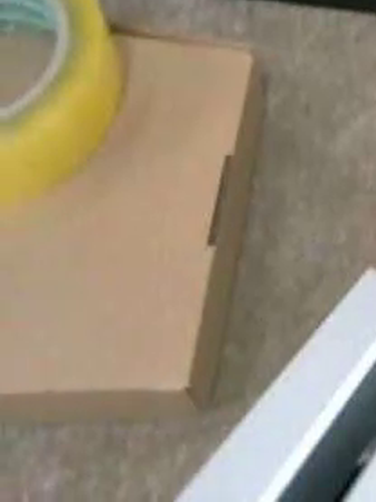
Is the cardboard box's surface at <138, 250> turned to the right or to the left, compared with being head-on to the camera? To the left
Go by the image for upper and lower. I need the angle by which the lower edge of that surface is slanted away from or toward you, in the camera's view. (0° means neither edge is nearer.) Toward me by 22°
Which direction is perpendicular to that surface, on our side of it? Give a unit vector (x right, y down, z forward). [-0.16, -0.37, -0.92]
